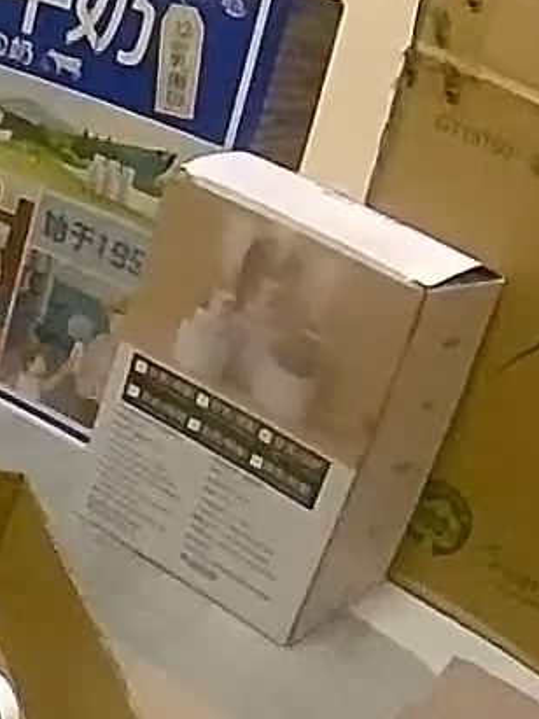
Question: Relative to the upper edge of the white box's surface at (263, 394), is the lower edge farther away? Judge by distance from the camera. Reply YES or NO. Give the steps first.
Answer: Normal (right, down, forward): [-0.42, 0.12, -0.90]
Result: YES

